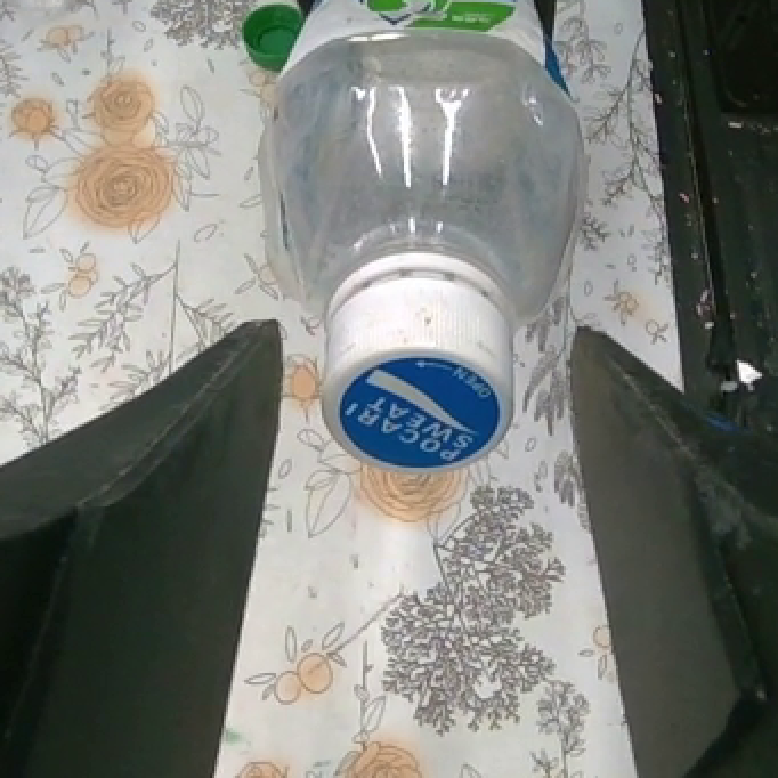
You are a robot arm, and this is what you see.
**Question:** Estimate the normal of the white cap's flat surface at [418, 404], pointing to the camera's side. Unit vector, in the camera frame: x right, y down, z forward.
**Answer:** x=-0.10, y=0.64, z=-0.76

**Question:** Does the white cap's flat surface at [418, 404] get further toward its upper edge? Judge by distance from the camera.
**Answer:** No.

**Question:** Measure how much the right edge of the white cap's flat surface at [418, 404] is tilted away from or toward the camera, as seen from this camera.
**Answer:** 6 degrees toward.

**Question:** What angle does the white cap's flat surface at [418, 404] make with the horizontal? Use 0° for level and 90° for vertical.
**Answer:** 57 degrees.

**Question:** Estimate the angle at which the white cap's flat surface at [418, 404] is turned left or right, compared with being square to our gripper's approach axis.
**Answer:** 3 degrees left.

